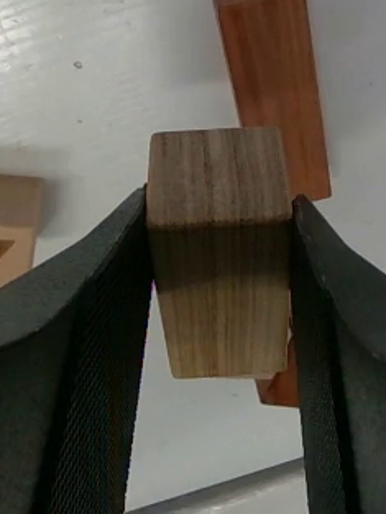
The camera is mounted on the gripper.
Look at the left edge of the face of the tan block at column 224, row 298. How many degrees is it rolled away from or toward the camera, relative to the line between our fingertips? 5 deg toward
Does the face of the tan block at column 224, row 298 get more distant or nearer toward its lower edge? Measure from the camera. more distant
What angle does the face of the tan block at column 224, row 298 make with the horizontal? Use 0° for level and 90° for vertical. 9 deg
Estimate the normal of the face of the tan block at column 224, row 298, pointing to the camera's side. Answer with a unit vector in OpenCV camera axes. [0.02, 0.76, -0.65]
